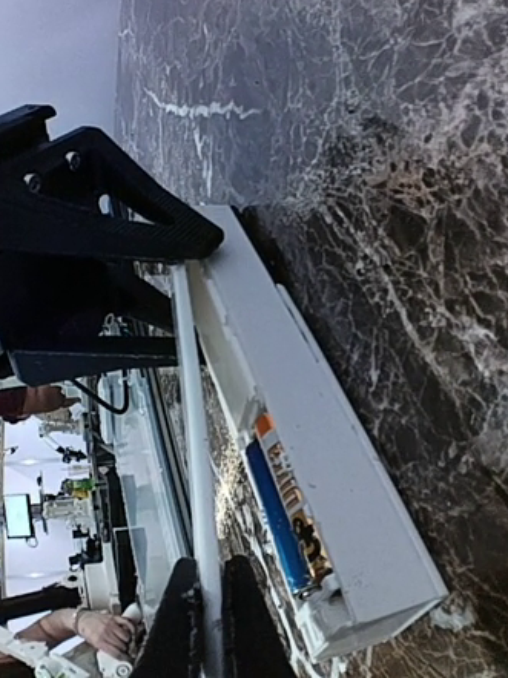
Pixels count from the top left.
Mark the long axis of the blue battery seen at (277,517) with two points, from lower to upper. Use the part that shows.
(304,593) and (250,442)
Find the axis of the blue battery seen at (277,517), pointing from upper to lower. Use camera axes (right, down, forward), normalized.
(0.26, 0.53, -0.81)
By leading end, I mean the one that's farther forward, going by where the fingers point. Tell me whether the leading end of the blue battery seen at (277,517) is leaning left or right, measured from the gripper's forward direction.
left
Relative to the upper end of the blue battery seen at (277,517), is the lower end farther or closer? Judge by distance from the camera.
closer
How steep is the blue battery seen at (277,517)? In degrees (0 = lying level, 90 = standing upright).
4 degrees
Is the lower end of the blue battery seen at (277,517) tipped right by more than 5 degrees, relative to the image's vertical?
yes
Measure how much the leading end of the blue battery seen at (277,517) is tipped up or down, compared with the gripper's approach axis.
4 degrees up
